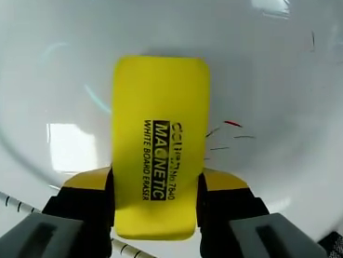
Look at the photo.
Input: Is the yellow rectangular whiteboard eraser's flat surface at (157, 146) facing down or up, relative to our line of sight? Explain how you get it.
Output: Normal (right, down, forward): (0.11, 0.17, -0.98)
Result: down
